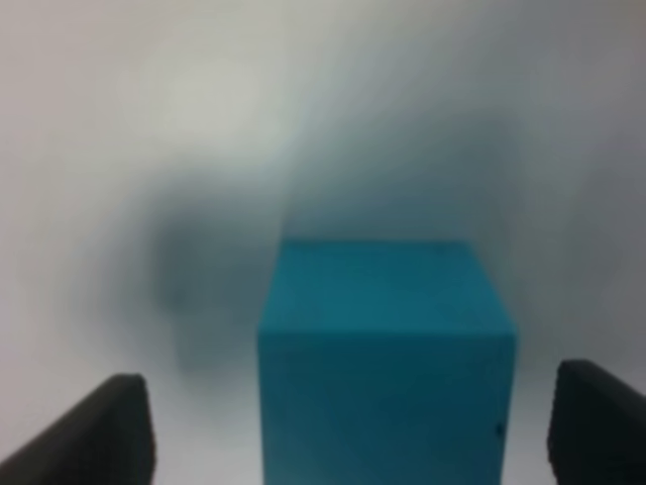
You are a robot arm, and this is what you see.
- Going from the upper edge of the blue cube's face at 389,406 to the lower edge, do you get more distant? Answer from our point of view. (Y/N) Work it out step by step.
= Normal (right, down, forward): (-0.03, 0.25, -0.97)
Result: Y
